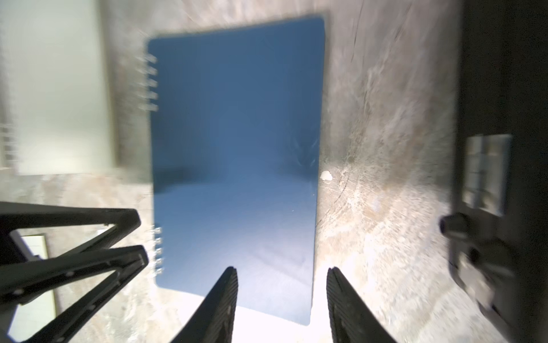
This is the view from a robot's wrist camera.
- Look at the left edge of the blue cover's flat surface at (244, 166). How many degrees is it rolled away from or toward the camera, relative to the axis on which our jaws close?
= 14 degrees away from the camera.
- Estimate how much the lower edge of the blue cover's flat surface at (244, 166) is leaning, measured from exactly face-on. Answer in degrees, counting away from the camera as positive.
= 6
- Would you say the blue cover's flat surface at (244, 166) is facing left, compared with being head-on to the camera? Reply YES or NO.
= YES
